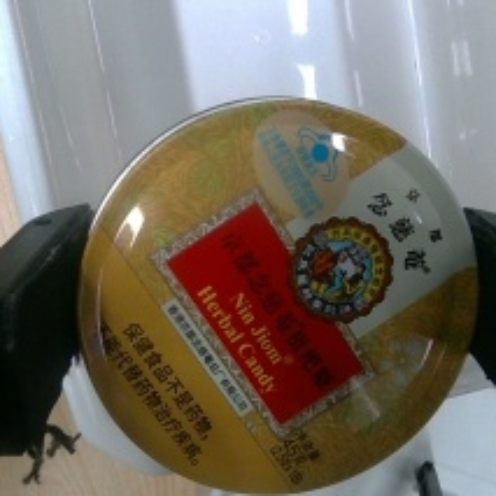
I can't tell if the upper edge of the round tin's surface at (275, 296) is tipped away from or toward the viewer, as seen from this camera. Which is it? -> Toward the viewer
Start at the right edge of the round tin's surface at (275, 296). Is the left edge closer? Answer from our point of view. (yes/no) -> Yes
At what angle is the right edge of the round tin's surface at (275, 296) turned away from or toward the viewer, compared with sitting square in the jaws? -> Away from the viewer by 3 degrees
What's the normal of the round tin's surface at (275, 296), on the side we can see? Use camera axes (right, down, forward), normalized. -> x=0.11, y=0.17, z=-0.98
